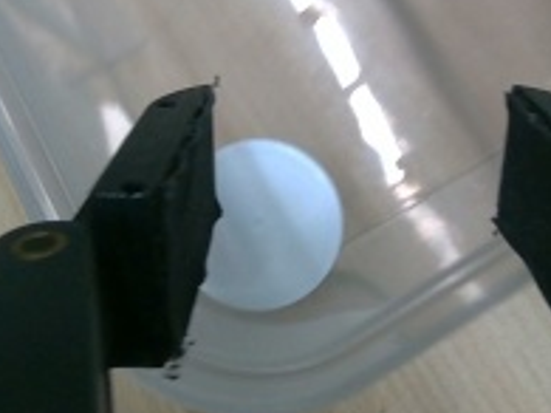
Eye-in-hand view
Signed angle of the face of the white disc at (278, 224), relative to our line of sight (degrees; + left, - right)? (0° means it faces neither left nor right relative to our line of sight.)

-2

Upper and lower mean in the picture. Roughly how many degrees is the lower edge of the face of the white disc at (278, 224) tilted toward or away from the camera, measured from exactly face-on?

Away from the camera by 8 degrees.

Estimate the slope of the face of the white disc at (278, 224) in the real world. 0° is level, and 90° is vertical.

5 degrees.

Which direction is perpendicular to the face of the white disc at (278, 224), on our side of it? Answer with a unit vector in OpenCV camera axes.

(0.04, 0.11, -0.99)

